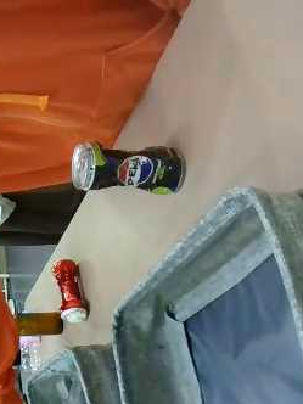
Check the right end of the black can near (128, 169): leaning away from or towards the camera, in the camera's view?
away
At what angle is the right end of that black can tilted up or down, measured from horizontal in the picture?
4 deg down
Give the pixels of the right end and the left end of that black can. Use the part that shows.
(185, 174) and (71, 166)
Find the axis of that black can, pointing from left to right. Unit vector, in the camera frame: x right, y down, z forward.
[0.86, 0.04, 0.50]
